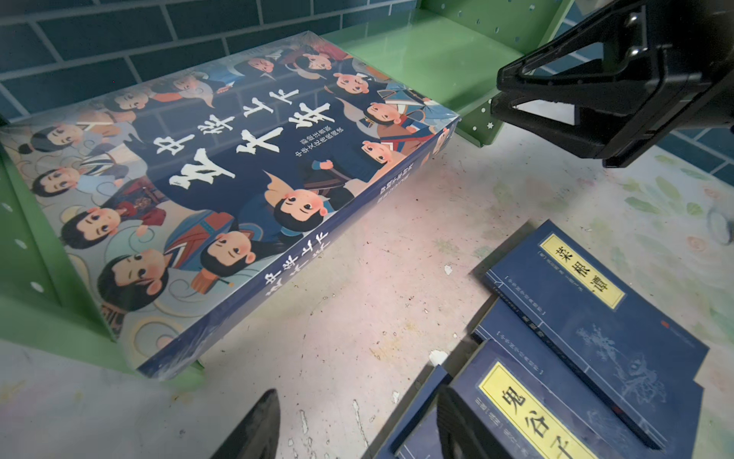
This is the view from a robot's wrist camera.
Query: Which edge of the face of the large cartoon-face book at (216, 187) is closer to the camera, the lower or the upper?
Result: The lower edge
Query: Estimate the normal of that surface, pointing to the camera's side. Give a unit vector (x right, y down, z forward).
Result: [0.11, -0.61, -0.78]
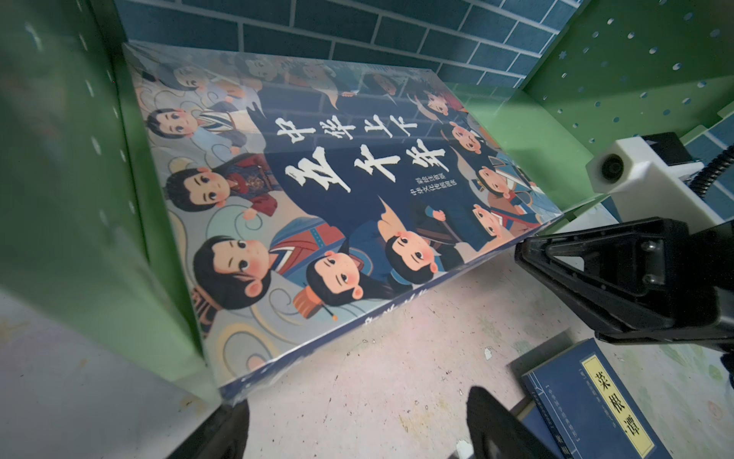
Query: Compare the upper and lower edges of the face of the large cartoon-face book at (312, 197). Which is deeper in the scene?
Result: The upper edge
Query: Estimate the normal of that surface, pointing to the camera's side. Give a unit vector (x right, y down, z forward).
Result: [0.30, -0.62, -0.73]
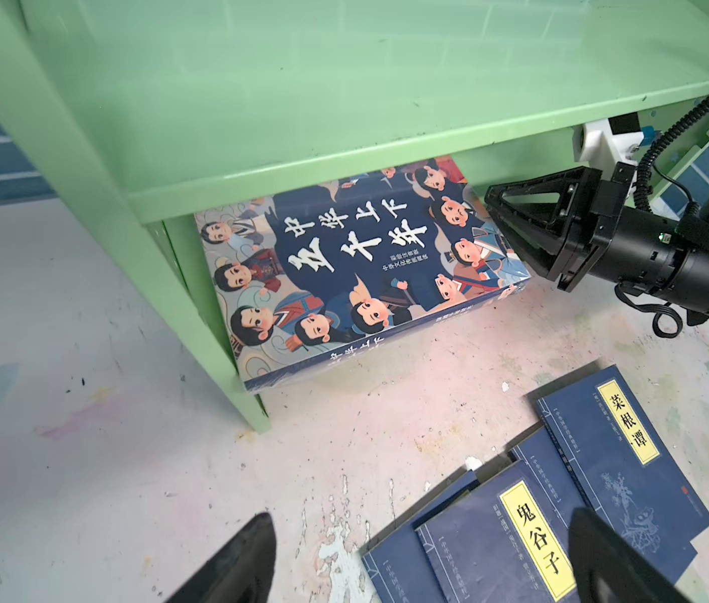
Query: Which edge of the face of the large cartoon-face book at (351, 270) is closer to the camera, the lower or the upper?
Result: The lower edge
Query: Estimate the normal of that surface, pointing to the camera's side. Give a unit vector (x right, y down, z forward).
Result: [0.05, -0.53, -0.84]
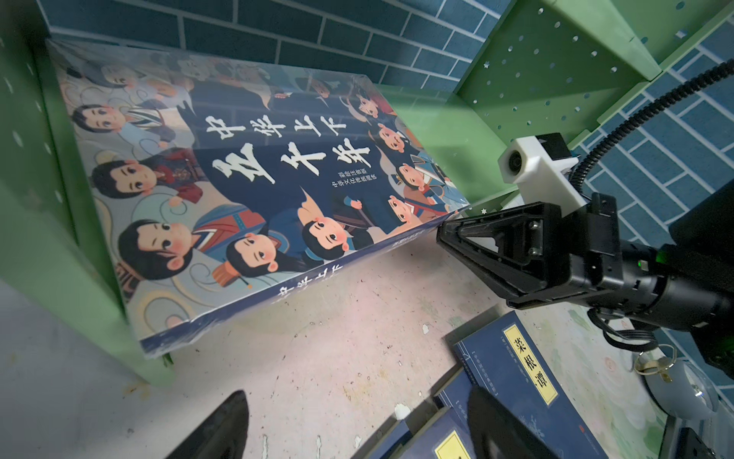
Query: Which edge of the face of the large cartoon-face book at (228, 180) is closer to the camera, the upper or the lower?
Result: The lower edge
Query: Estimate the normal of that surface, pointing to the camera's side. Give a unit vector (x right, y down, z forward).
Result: [0.40, -0.59, -0.70]
